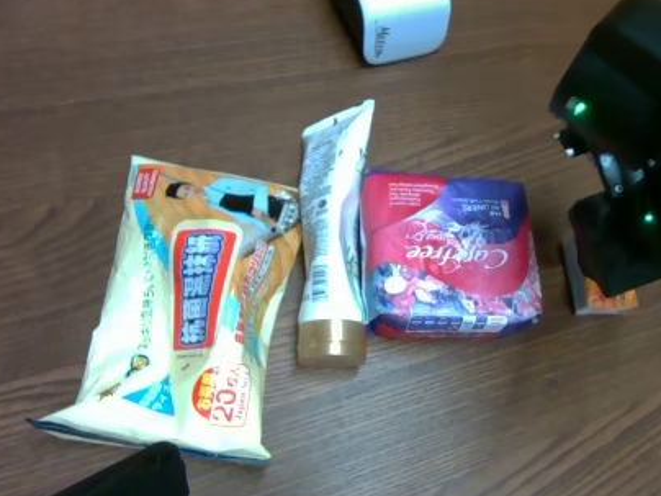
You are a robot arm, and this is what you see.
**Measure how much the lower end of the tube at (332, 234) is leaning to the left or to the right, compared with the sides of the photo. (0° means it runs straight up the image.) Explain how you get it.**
Ends: lower (329, 365); upper (335, 96)
Result: 1° to the left.

